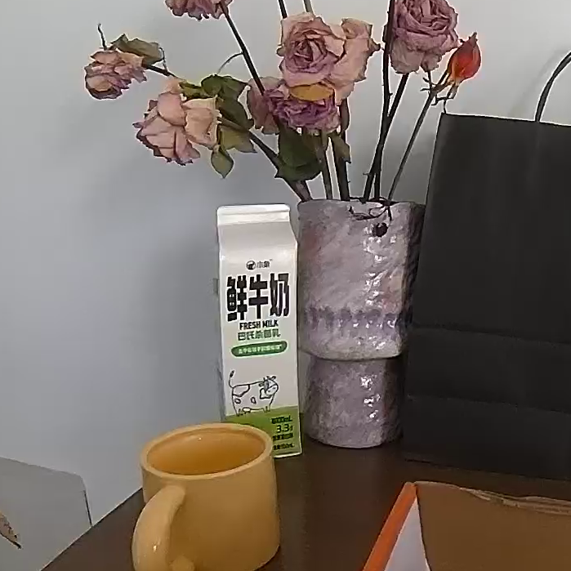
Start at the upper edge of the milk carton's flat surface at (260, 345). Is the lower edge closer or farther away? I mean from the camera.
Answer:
Farther away
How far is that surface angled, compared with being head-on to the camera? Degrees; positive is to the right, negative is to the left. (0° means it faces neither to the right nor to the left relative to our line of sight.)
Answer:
10
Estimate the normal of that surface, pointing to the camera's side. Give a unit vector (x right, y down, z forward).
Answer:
[0.20, 0.10, -0.97]
